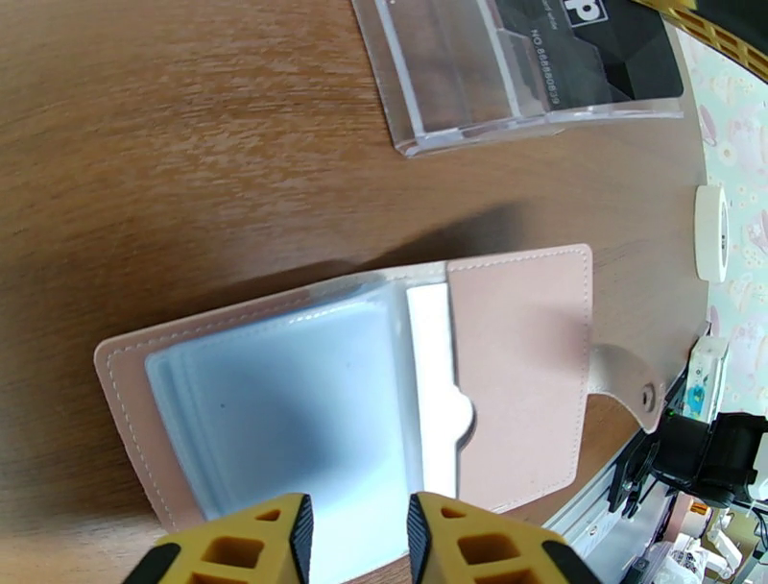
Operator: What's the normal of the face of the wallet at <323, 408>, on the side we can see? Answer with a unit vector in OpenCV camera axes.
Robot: (0.50, 0.10, -0.86)
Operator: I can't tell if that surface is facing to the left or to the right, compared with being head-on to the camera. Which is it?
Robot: to the right
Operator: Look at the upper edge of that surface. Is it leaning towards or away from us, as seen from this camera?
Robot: towards us
